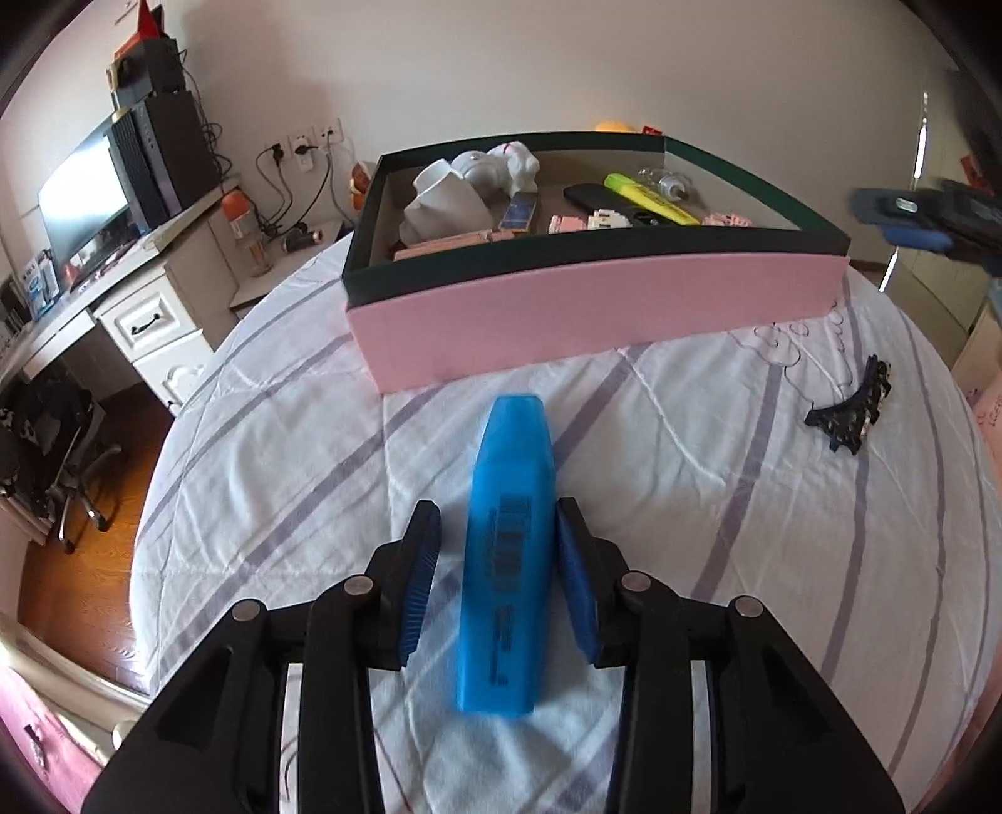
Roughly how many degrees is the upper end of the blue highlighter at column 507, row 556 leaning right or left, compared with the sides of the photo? Right by 5 deg
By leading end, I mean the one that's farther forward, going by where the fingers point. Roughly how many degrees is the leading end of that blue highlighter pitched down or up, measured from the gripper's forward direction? Up by 46 deg
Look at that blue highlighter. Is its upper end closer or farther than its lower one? Farther
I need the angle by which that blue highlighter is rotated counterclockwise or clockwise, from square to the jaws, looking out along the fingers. Clockwise by 7 deg
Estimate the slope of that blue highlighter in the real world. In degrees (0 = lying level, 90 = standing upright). 10 deg
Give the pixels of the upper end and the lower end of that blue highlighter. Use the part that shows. column 519, row 394 and column 493, row 714
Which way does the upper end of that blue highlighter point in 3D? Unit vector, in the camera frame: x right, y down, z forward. (0.08, -0.86, 0.50)
